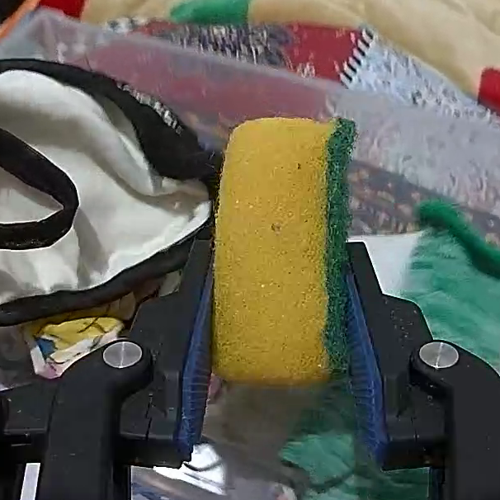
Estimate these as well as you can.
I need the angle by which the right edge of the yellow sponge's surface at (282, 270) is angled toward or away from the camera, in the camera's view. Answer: Away from the camera by 4°.
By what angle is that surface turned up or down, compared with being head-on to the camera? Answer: Up by 12°.
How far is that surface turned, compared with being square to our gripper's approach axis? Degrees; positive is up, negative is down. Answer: 42
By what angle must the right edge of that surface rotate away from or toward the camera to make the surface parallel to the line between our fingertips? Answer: Turn it toward the camera by 2°.
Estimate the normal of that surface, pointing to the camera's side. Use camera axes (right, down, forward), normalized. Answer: [0.00, -0.24, -0.97]
